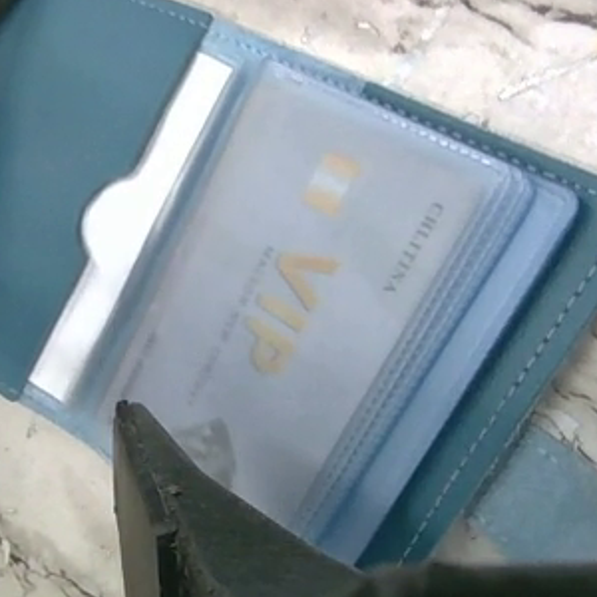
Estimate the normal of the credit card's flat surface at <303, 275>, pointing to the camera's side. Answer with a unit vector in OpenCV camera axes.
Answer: x=-0.42, y=-0.06, z=-0.90
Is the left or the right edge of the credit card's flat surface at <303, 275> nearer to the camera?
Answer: The right edge
